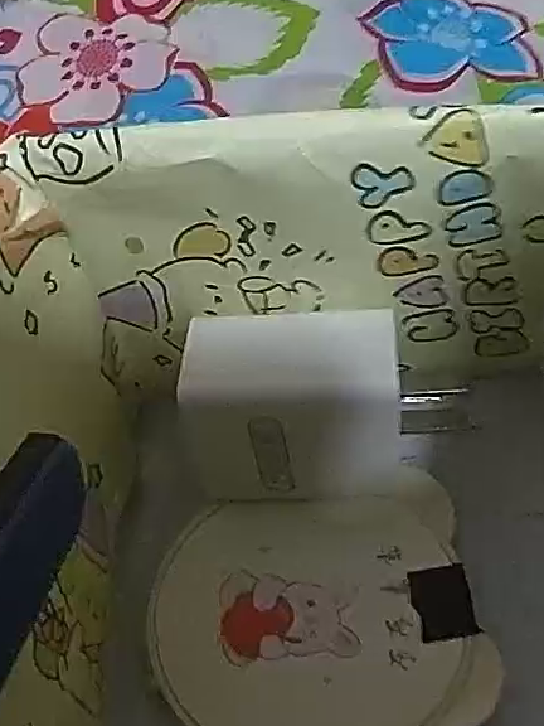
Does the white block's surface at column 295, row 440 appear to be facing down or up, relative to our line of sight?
Down
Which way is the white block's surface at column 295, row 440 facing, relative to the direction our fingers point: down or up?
Down
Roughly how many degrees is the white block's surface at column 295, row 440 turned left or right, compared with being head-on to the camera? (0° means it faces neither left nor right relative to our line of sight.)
Right by 2 degrees
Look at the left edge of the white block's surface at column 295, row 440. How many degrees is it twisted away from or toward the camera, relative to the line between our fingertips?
Toward by 3 degrees
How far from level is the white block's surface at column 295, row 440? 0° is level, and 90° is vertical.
77 degrees
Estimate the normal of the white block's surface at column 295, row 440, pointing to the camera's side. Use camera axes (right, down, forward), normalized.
(-0.01, 0.74, -0.68)
